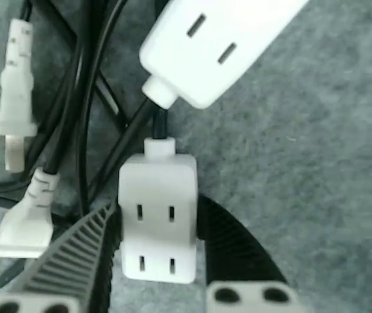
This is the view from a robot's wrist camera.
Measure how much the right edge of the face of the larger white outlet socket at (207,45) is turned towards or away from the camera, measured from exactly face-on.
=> 2 deg towards.
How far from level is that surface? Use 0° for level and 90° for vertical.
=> 5 deg.
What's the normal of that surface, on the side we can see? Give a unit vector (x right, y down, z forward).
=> (-0.11, 0.38, -0.92)
